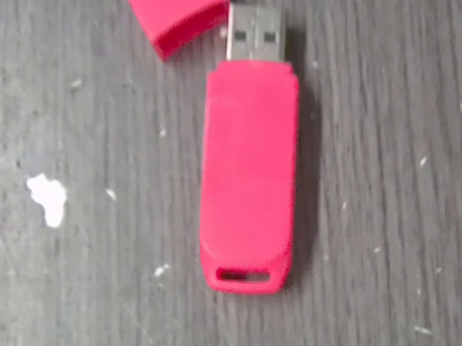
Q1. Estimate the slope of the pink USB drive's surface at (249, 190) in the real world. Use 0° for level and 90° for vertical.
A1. 1 deg.

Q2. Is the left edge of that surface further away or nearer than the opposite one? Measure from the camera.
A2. Further away.

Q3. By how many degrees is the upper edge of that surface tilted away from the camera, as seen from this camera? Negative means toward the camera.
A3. 14

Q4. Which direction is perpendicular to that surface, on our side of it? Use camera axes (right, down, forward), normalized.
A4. x=-0.17, y=-0.27, z=-0.95

